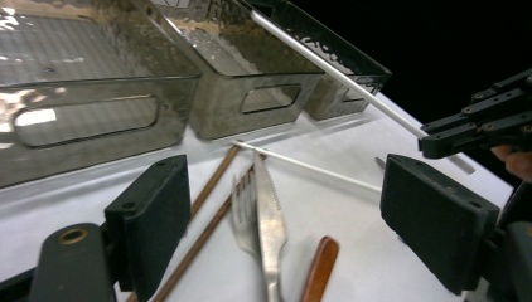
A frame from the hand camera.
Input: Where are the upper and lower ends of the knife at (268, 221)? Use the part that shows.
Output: (260, 150) and (277, 301)
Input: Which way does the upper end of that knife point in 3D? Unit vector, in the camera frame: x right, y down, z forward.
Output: (-0.09, -0.73, 0.67)
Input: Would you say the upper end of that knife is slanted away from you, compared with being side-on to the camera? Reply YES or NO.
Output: YES
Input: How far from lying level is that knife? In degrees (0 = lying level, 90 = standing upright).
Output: 3 degrees
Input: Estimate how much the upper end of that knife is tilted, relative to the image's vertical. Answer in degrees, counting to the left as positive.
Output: 6
